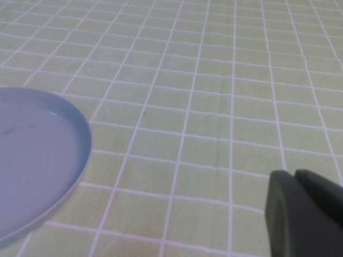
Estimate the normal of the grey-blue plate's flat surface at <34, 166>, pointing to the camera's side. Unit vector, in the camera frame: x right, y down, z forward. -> (0.03, -0.75, -0.66)
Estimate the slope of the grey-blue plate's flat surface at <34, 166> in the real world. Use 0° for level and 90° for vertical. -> 1 degree.
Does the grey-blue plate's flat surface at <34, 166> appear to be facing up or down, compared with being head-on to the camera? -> Up.
